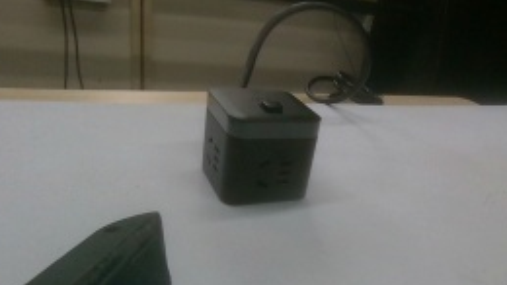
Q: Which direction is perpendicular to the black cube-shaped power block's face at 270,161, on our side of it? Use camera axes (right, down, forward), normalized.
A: [0.31, 0.41, -0.86]
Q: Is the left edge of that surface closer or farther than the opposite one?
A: Closer.
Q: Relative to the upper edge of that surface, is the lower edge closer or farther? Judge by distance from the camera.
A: Farther.
